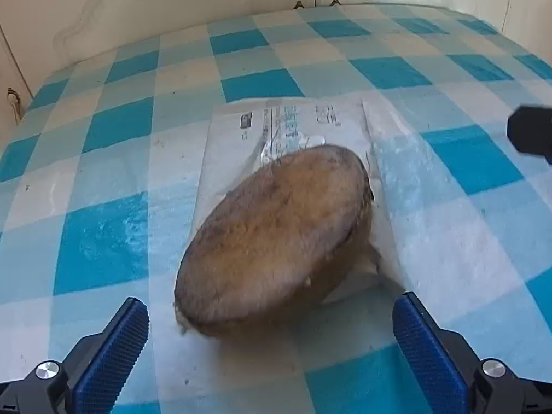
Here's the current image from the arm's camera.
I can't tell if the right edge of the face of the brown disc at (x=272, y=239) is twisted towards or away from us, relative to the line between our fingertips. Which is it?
Towards.
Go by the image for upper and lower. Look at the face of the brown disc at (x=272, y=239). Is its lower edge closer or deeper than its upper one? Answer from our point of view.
Closer.
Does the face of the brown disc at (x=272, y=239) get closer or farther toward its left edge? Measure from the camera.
Farther.
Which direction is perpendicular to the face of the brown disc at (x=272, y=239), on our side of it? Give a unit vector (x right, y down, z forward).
x=-0.33, y=-0.67, z=-0.66
